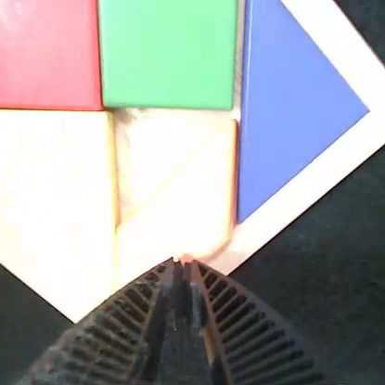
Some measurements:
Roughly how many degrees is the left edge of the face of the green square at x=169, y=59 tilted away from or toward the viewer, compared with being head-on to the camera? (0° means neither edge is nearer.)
away from the viewer by 5 deg
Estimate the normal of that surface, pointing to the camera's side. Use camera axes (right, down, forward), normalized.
(-0.04, 0.27, -0.96)
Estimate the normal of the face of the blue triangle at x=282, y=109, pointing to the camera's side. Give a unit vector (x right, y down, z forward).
(-0.04, 0.27, -0.96)
